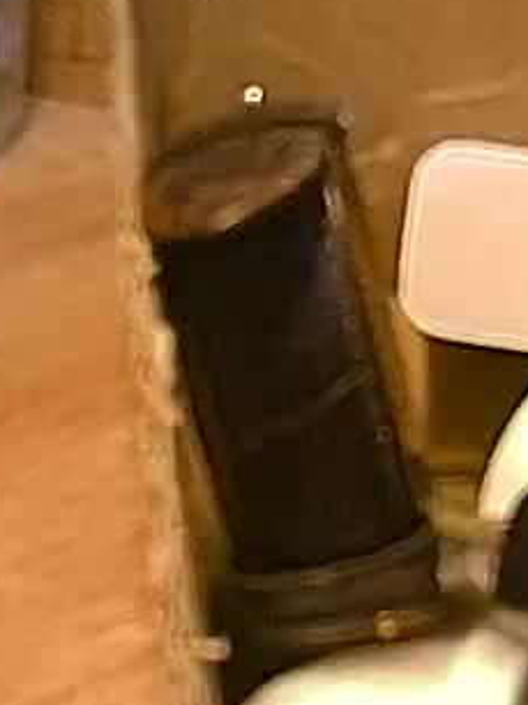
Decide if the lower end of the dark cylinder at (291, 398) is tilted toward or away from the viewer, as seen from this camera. away
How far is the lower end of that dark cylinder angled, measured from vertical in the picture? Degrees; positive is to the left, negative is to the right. -11
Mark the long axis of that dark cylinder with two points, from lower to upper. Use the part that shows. (344, 677) and (235, 120)
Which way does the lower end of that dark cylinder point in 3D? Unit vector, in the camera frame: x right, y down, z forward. [0.19, 0.94, 0.28]
